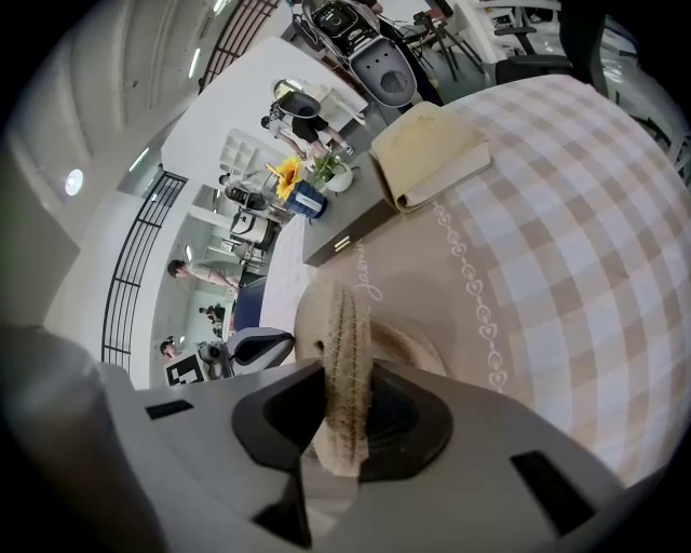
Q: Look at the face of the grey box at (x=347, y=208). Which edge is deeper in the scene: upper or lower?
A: the upper edge
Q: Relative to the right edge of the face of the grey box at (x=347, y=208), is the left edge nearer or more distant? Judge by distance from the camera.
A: more distant
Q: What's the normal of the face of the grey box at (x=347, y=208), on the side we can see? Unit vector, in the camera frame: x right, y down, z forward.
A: (-0.72, -0.23, -0.65)
